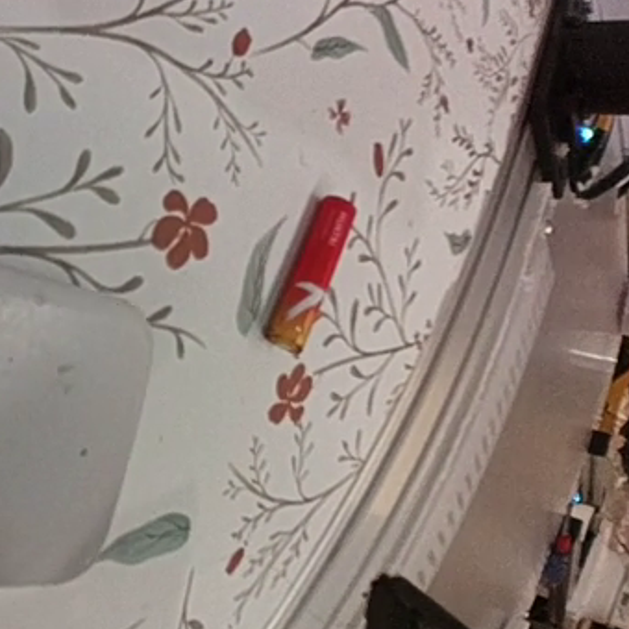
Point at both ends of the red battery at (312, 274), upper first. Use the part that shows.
(343, 199) and (280, 347)
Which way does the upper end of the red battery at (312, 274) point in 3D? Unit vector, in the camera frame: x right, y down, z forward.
[0.38, -0.88, 0.28]
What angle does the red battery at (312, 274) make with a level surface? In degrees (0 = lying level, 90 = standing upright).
2 degrees
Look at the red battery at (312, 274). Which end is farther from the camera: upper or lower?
Upper
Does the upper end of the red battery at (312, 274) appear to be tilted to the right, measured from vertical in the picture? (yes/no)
Yes
